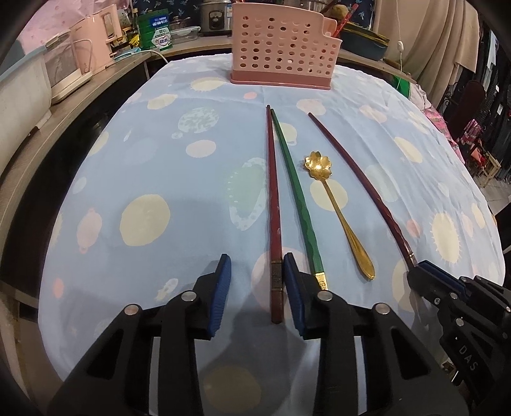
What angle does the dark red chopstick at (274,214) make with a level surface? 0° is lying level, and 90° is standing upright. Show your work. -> Ends: upper (268,105); lower (276,323)
Axis, lower to upper (right, down, forward): [0.02, -0.84, 0.55]
Up: [0.04, -0.53, -0.85]
Result: 1°
